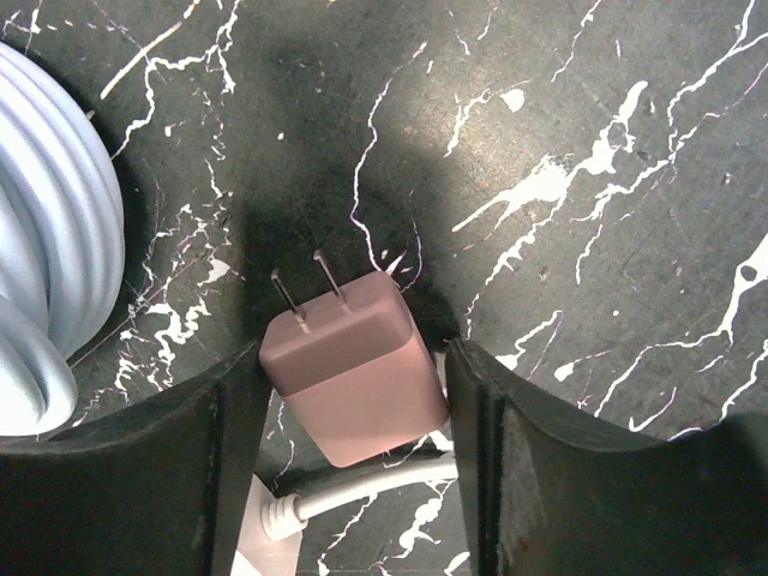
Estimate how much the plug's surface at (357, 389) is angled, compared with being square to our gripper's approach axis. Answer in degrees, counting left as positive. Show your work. Normal (right, down, forward): x=0.03, y=0.40, z=-0.92
Fingers: x=-0.02, y=-0.76, z=0.64
Result: 0
